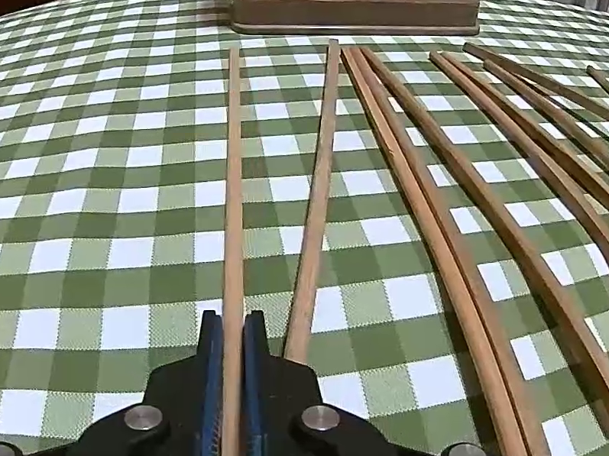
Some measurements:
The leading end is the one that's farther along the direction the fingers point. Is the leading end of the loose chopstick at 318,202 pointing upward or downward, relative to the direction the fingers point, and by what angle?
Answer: 28° upward.
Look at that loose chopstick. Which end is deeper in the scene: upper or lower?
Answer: The upper end.
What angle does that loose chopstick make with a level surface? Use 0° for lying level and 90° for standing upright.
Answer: 0°.
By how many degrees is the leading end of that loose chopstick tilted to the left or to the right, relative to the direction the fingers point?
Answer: 14° to the right.
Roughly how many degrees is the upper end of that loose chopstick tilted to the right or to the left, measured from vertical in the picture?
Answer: 7° to the right.
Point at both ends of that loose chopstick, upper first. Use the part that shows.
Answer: 334,41 and 294,361
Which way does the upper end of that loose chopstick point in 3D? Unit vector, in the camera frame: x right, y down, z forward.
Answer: x=0.11, y=-0.69, z=0.72
